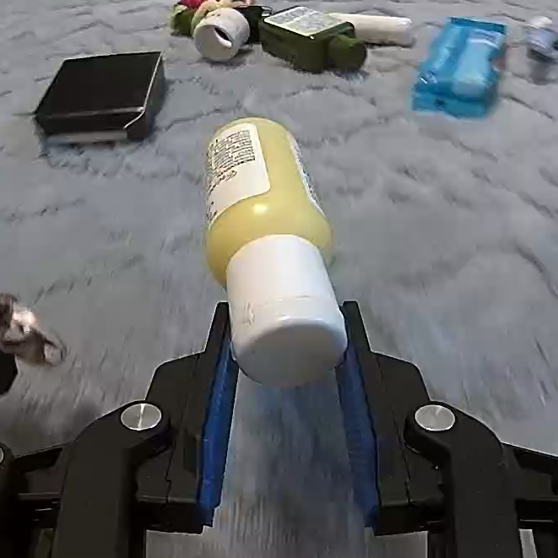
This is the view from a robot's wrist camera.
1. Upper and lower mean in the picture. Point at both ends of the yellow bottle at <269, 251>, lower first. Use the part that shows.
<299, 384> and <241, 119>
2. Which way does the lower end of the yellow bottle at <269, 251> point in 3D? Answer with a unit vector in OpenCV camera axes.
(0.17, 0.76, -0.63)
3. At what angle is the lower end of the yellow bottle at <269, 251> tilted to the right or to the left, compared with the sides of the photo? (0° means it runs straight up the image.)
To the right by 12 degrees.
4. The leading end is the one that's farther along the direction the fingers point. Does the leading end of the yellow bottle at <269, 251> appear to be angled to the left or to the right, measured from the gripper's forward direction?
To the left.
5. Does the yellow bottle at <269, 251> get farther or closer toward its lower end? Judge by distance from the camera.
Closer.
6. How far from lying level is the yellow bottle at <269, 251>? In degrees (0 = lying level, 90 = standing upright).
2 degrees.
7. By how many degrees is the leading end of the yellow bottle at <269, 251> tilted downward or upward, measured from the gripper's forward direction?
Upward by 26 degrees.
